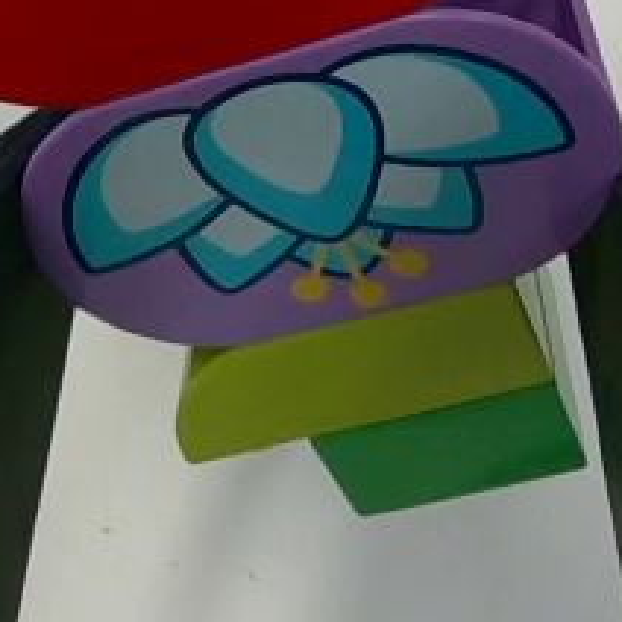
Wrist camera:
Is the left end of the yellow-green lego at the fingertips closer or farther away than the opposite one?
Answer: Farther away
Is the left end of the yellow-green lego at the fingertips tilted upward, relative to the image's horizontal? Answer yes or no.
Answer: No
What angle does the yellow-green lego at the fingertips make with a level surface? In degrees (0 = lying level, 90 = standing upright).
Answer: 3 deg
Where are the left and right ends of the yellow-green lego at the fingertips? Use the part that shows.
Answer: (175, 417) and (540, 332)
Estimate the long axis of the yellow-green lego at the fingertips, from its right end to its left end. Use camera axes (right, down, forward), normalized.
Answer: [-0.95, 0.22, 0.21]
